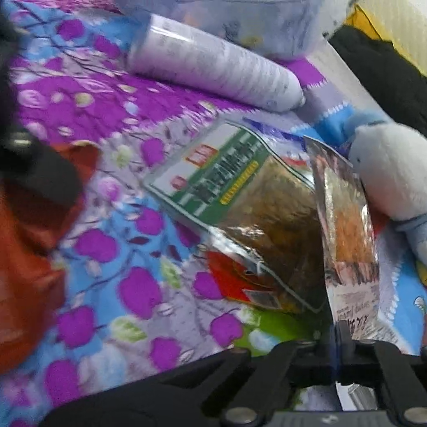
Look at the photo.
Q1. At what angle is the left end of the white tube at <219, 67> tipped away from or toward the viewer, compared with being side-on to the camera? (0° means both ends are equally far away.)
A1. toward the viewer by 31 degrees

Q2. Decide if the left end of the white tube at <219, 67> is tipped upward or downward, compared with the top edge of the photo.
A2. upward

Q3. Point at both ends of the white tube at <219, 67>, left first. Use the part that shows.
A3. <133, 41> and <304, 103>

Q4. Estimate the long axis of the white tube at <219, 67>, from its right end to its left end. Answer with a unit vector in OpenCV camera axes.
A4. (-0.83, -0.02, -0.55)

